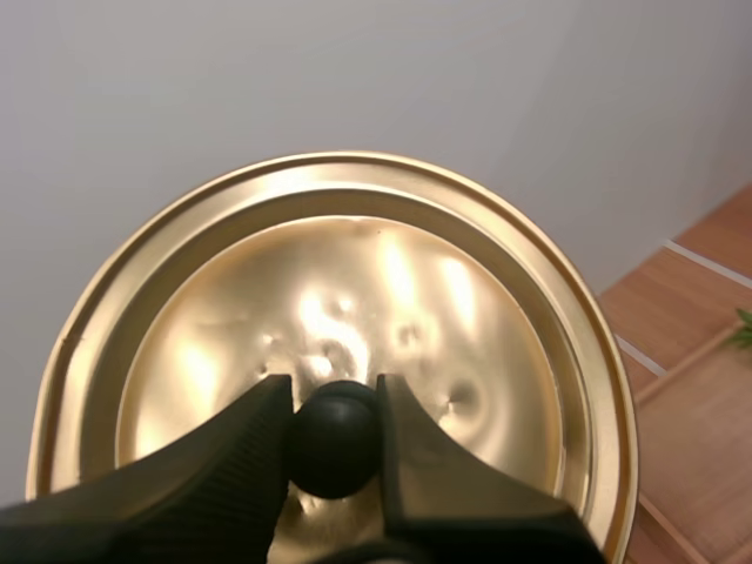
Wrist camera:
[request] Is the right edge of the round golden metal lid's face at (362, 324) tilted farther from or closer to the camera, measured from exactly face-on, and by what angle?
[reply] 2 degrees closer
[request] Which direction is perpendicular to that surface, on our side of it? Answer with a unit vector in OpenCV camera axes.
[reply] x=0.00, y=-0.18, z=-0.98
